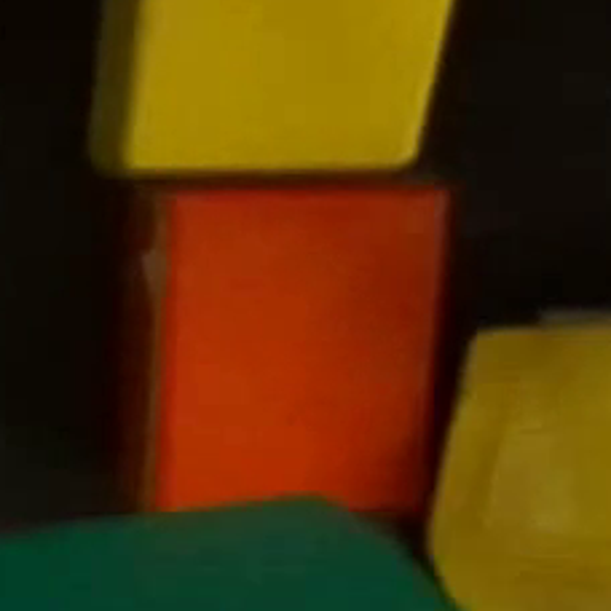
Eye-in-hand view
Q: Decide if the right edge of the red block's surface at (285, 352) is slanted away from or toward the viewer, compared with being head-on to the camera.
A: Away.
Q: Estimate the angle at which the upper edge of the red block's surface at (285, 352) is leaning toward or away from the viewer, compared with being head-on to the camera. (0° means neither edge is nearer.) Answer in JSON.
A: {"direction": "toward", "degrees": 16}
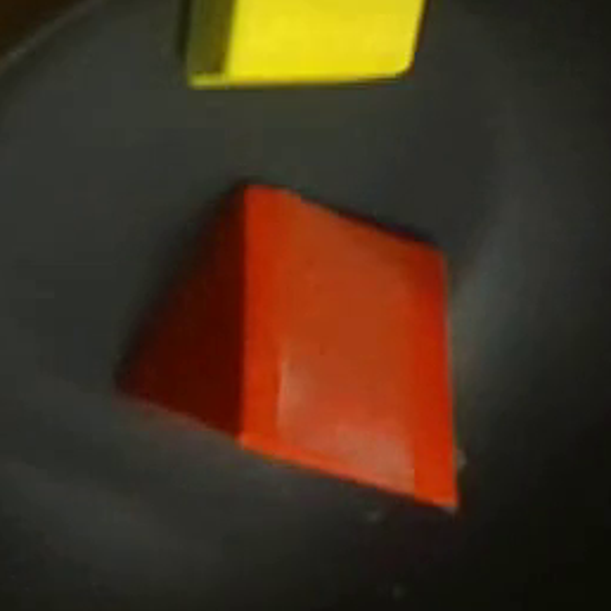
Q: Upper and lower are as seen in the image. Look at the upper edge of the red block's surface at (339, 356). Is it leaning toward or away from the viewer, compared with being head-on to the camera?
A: Away.
